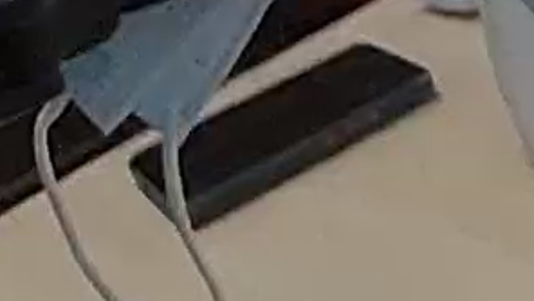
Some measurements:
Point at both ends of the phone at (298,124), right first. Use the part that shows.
(423,59) and (175,189)

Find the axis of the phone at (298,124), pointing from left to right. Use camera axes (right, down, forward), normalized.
x=0.84, y=-0.44, z=0.31

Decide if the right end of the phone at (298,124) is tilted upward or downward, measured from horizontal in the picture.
Up.

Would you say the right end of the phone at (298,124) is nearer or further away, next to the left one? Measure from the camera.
Further away.

